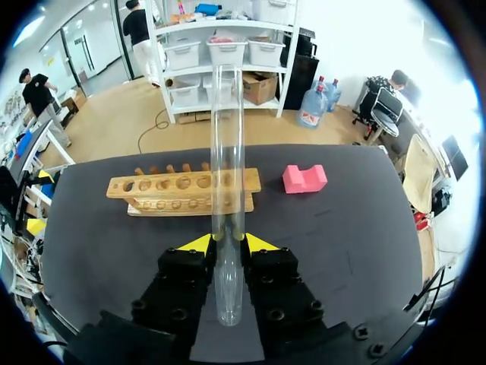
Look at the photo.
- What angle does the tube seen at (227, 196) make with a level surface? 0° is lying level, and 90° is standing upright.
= 28°
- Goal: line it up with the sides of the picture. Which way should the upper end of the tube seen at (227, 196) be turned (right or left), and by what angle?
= 0°
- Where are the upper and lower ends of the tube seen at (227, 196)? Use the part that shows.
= (229, 65) and (228, 325)
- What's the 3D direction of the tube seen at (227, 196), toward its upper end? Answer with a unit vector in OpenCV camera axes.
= x=0.00, y=-1.00, z=0.05
